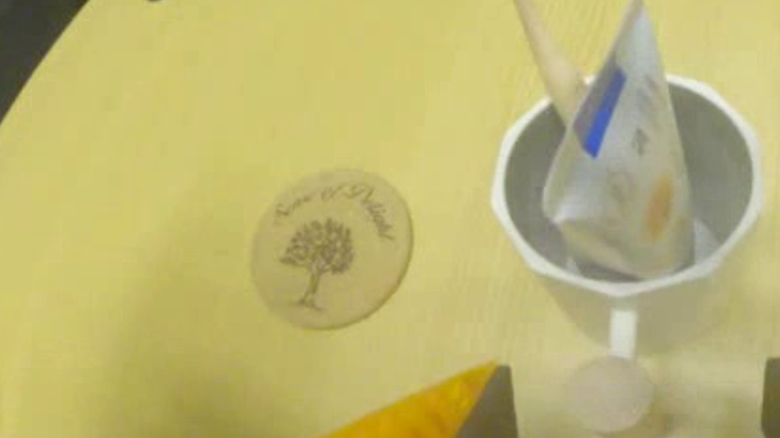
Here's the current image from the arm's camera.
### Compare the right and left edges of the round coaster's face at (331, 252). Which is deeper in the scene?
The left edge

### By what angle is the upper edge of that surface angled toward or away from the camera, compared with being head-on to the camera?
Away from the camera by 24°

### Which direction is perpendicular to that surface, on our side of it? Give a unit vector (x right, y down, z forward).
x=-0.40, y=-0.41, z=-0.82

